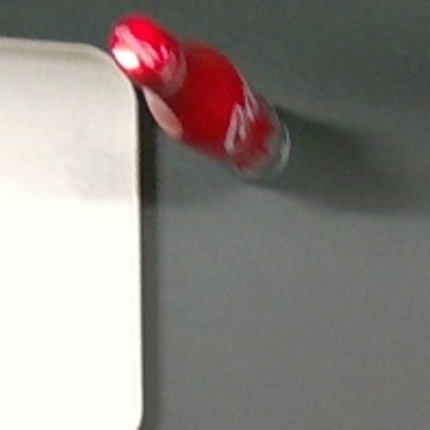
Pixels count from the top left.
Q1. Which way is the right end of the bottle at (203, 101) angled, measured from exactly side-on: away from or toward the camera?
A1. away

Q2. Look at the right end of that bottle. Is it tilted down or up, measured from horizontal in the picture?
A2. down

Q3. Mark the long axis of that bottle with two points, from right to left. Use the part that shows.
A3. (285, 162) and (111, 32)

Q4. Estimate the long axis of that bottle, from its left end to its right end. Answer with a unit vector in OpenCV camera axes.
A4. [0.47, 0.22, 0.85]

